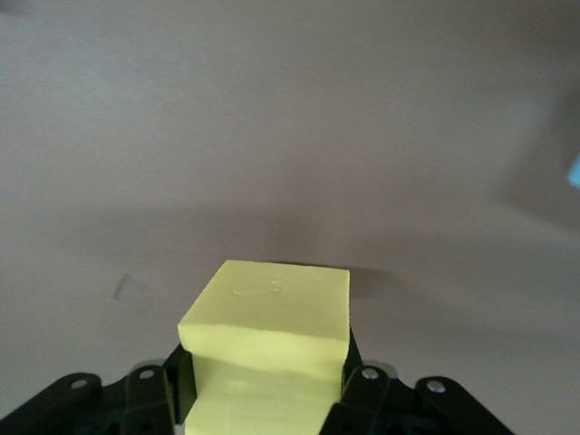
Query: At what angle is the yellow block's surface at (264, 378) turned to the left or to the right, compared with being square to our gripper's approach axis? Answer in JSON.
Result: {"direction": "left", "degrees": 6}
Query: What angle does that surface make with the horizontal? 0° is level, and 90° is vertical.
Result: 9°
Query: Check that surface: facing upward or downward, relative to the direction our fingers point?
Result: down
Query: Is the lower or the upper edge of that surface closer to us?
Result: the upper edge
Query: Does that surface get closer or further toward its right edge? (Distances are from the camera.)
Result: closer
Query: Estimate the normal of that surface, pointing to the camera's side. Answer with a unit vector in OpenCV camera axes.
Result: [-0.10, 0.30, -0.95]
